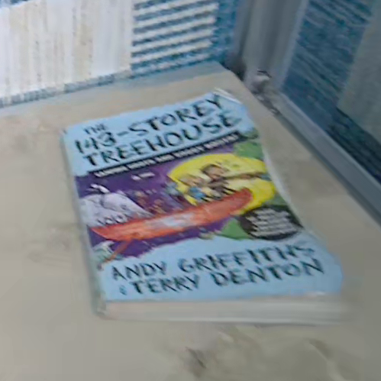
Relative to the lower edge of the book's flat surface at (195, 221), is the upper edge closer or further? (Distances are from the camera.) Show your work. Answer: Normal (right, down, forward): [0.00, -0.67, -0.74]
Result: Further
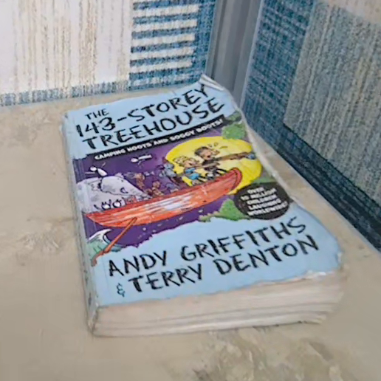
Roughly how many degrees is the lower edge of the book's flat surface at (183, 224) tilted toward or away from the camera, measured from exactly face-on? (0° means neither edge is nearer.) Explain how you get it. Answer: Normal (right, down, forward): [0.04, -0.79, -0.61]
Result: Toward by 49 degrees
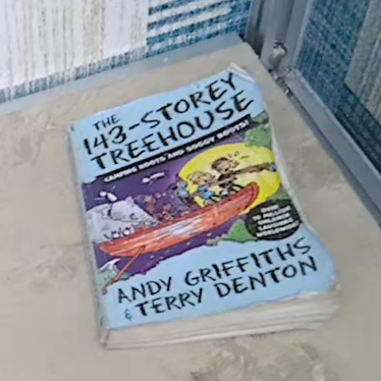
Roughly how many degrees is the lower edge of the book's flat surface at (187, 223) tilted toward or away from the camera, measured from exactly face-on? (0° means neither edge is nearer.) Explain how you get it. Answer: Normal (right, down, forward): [-0.04, -0.68, -0.73]
Result: Toward by 41 degrees
